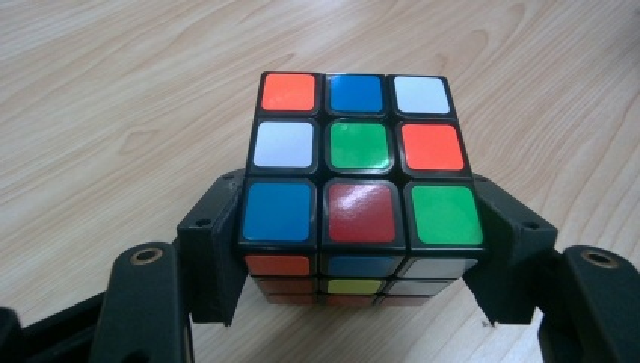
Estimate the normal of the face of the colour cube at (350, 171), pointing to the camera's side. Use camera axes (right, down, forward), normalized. [0.02, -0.45, -0.89]
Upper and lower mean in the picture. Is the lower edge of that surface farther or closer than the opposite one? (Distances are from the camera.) Closer
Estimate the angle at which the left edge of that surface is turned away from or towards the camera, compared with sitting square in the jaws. Towards by 1 degree
